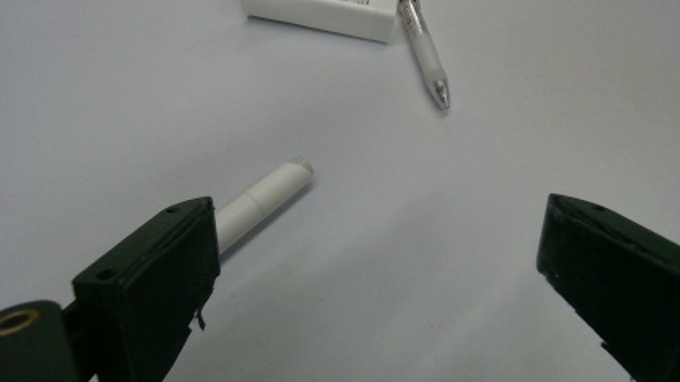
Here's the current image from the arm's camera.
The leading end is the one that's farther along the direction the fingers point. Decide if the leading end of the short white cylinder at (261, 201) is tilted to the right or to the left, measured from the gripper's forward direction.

To the right

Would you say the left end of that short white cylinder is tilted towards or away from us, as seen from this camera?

Towards us

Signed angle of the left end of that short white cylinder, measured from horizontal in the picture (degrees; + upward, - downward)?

-38

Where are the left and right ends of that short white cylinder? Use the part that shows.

(210, 240) and (309, 164)

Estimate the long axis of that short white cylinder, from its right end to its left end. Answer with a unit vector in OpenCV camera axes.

(-0.67, 0.59, -0.45)

